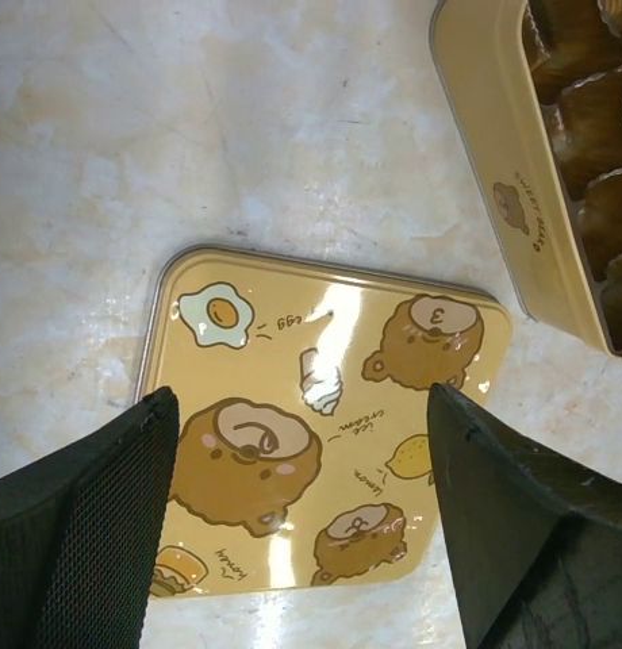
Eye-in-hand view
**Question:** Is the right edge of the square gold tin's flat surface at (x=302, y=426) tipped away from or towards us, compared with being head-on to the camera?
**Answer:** away

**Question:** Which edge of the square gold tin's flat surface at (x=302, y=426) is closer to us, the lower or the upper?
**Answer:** upper

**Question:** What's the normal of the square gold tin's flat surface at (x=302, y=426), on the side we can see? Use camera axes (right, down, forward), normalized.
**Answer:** x=0.33, y=0.36, z=-0.87

